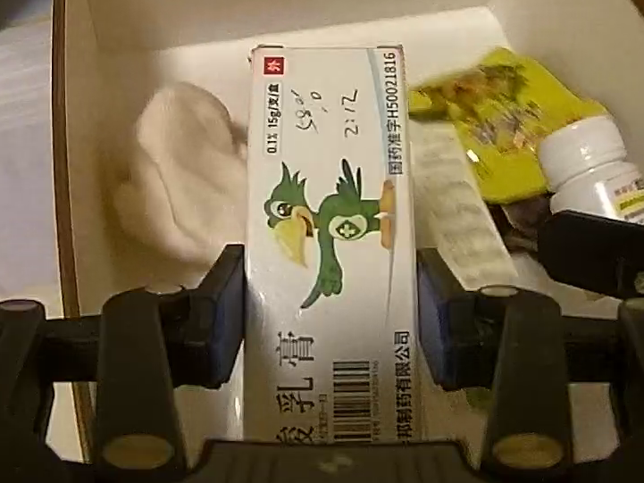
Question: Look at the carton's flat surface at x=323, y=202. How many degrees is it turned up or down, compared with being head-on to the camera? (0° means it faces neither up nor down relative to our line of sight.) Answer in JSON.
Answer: {"direction": "up", "degrees": 16}

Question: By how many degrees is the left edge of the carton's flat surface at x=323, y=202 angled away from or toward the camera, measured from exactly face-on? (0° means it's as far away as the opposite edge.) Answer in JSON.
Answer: {"direction": "toward", "degrees": 1}

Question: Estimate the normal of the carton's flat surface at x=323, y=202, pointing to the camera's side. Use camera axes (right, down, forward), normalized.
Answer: (0.02, -0.22, -0.98)

